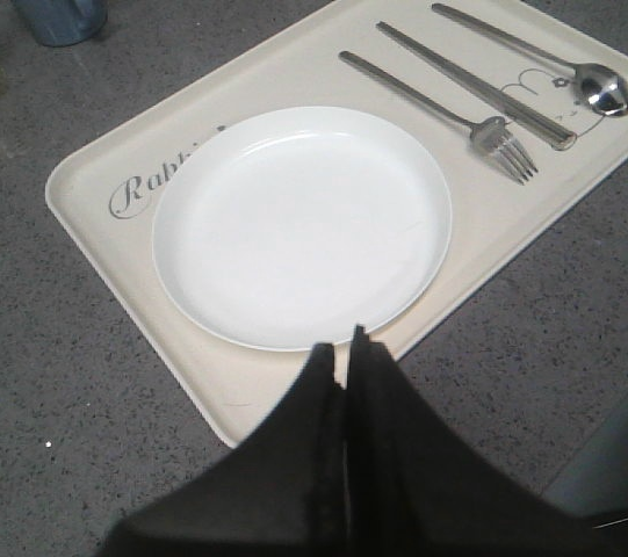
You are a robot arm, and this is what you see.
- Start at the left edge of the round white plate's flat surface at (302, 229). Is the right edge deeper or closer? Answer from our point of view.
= closer
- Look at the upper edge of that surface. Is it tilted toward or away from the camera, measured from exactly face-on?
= away
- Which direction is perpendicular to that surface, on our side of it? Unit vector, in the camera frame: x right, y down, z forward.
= x=-0.13, y=-0.50, z=-0.86
